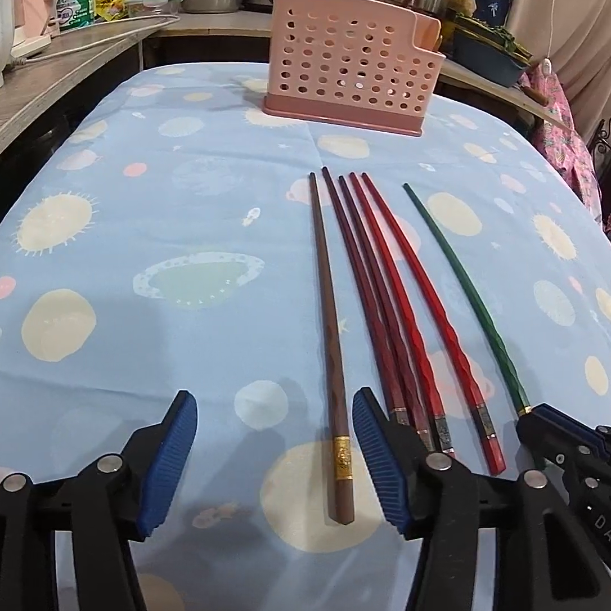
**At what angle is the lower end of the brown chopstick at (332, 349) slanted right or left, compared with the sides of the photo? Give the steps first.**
Ends: lower (344, 524); upper (310, 173)
Result: right by 6 deg

